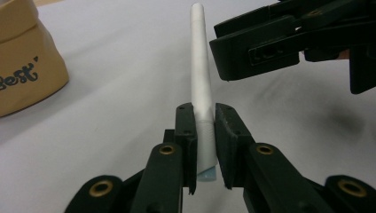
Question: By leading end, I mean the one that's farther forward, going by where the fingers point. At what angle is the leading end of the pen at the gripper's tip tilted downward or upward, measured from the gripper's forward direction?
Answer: Up by 42°.

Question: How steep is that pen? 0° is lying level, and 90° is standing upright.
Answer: 8°.

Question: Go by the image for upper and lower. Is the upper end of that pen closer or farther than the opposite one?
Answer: Farther.

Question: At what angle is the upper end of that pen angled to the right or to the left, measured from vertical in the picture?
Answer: Left by 4°.

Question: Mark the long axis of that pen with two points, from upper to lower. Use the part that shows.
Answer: x=195, y=3 and x=208, y=181

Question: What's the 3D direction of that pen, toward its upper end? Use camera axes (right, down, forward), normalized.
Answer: [-0.02, -0.86, 0.51]

